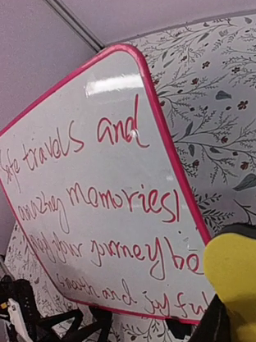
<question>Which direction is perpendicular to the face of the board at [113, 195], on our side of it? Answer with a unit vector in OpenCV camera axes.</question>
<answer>(-0.62, 0.36, -0.69)</answer>
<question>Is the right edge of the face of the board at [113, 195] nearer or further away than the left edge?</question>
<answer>nearer</answer>
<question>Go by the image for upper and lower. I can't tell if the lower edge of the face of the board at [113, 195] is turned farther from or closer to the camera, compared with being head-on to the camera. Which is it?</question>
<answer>farther from the camera</answer>
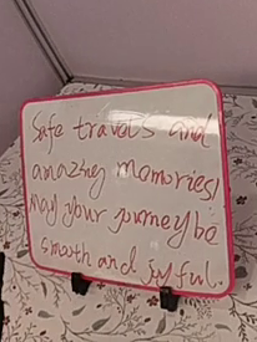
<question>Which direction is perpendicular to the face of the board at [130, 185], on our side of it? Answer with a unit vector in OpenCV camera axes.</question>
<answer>(-0.56, 0.11, -0.82)</answer>
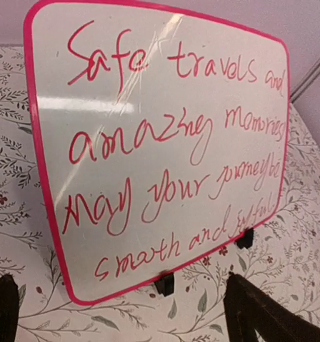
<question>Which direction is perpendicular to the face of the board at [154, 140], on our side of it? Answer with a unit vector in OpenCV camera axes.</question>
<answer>(0.56, 0.25, -0.79)</answer>
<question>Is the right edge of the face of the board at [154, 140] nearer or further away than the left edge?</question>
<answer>further away</answer>
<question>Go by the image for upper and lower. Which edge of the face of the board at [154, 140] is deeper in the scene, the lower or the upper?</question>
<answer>the lower edge</answer>
